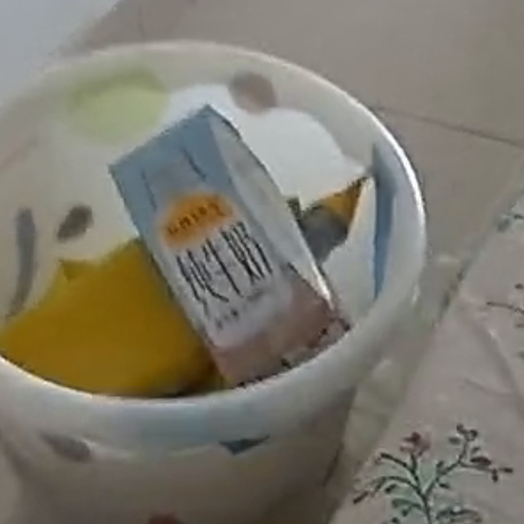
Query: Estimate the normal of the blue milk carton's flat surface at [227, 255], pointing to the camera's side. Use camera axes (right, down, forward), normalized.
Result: x=-0.34, y=-0.46, z=-0.82
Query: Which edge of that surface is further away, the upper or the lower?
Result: Upper.
